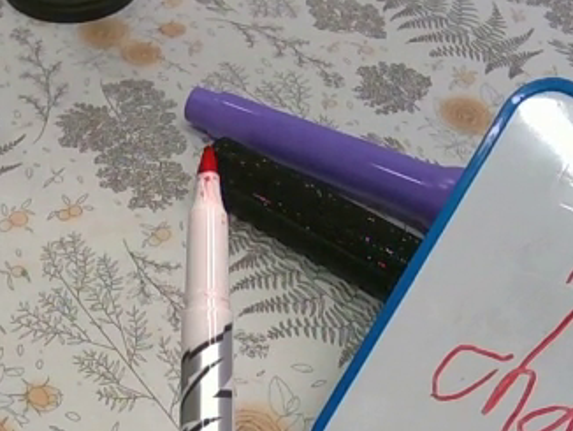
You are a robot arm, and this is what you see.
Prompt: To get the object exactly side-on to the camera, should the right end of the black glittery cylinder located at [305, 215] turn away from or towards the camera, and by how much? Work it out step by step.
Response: Ends: right [403, 273]; left [207, 158]
Axis, left to right (right, down, forward): [0.82, 0.48, -0.32]
Result: Turn it away from the camera by 18°.

